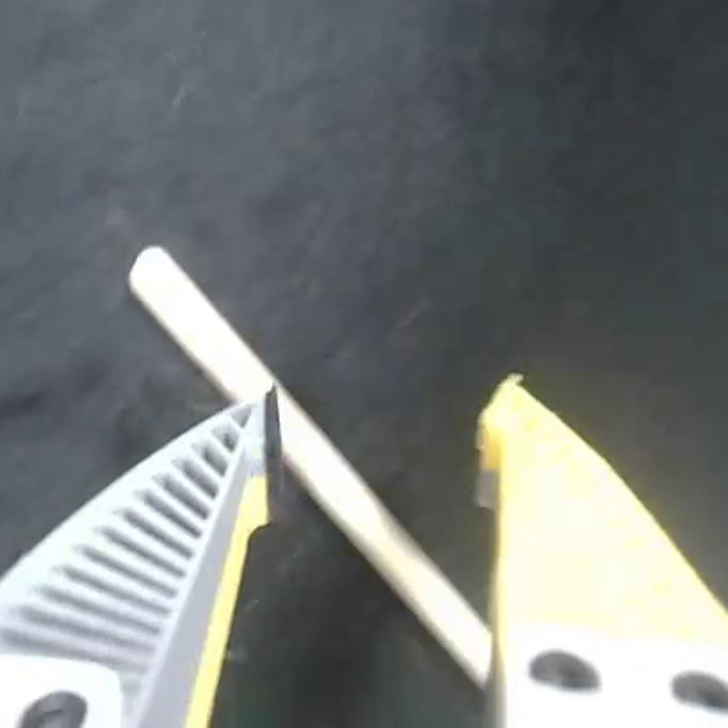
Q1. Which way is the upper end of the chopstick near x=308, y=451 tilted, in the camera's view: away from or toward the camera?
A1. toward the camera

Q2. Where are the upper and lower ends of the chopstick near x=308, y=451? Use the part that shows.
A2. x=139, y=254 and x=494, y=669

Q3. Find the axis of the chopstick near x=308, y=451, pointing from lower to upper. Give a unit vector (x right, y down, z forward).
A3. x=-0.59, y=-0.73, z=-0.35

